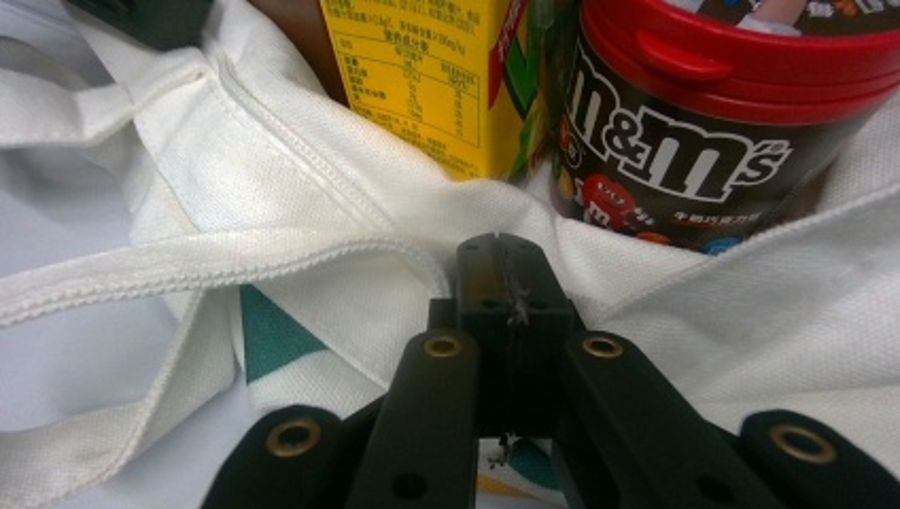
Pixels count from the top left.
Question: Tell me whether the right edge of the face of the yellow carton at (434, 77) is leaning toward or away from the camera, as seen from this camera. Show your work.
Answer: Normal (right, down, forward): [-0.49, 0.71, -0.51]
Result: Toward the camera.

